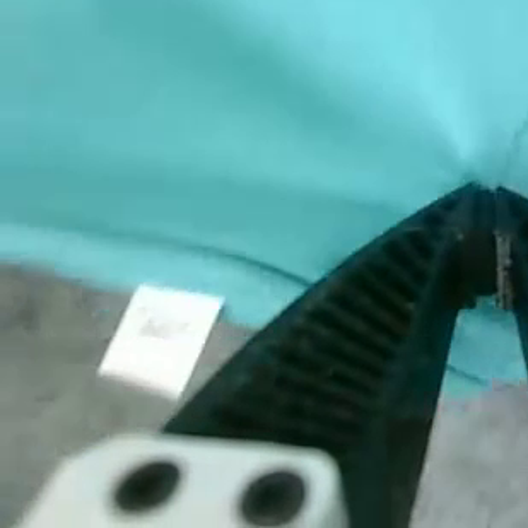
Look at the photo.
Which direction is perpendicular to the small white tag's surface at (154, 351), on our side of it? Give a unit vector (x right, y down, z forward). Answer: x=-0.35, y=0.62, z=-0.70
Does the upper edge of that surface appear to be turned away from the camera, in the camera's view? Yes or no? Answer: No
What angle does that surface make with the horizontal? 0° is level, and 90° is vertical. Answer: 3°
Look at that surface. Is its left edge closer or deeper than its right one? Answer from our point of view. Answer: Deeper
